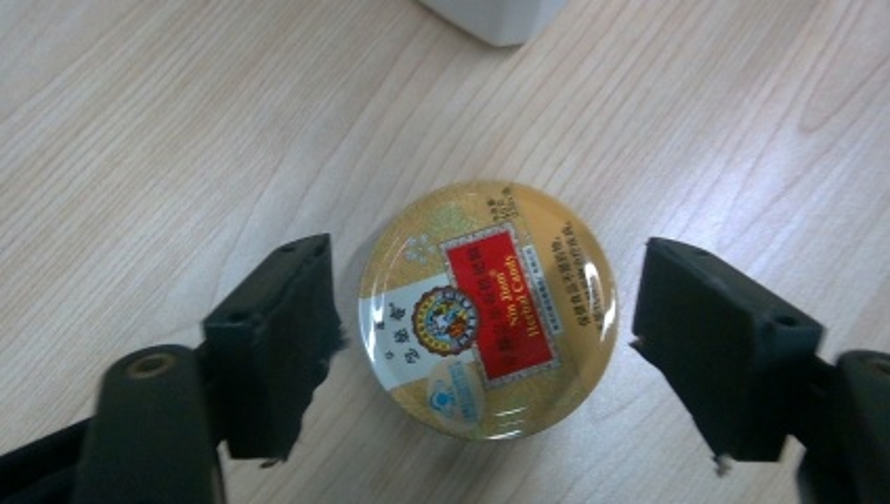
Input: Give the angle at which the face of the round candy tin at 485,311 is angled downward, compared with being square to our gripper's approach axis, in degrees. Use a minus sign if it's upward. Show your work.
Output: Normal (right, down, forward): [-0.03, -0.14, -0.99]
Fingers: [0.00, -0.30, 0.95]
Result: -25
